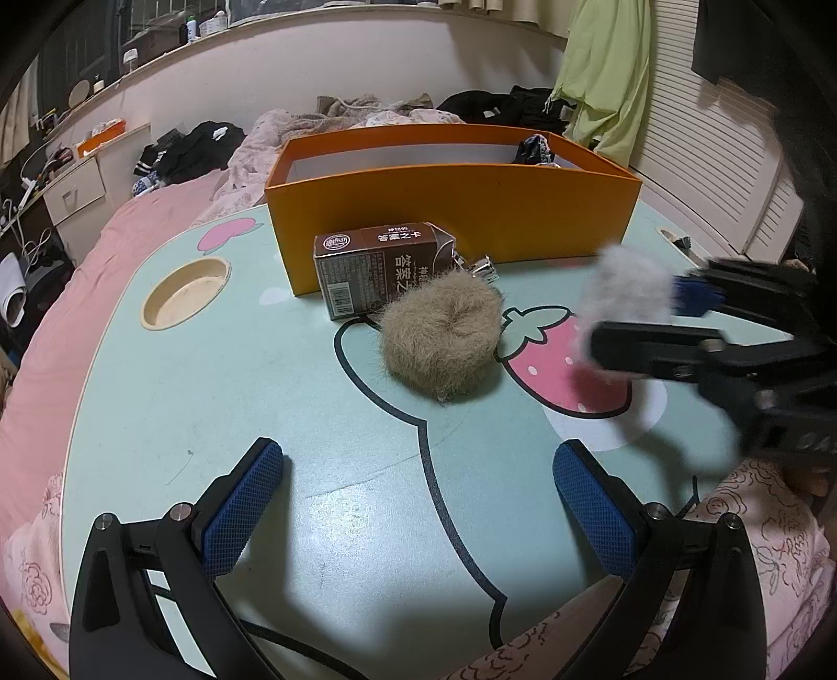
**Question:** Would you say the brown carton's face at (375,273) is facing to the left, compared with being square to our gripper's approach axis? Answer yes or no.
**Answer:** no

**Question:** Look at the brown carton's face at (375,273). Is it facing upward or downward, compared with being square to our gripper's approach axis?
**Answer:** down

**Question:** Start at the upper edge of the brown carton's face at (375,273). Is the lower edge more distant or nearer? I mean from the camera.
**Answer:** more distant

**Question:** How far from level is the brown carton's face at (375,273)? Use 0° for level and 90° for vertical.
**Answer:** 90°

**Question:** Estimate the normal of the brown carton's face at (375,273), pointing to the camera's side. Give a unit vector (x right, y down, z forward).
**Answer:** x=0.18, y=0.73, z=-0.66

